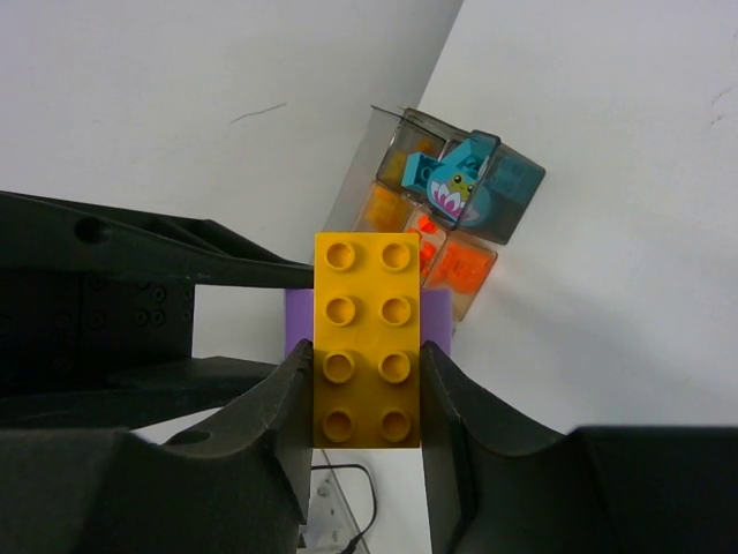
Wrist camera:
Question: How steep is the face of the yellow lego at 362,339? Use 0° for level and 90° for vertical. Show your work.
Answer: Normal (right, down, forward): x=0.01, y=-0.18, z=-0.98
Up: x=-0.83, y=-0.22, z=-0.52
Result: 57°

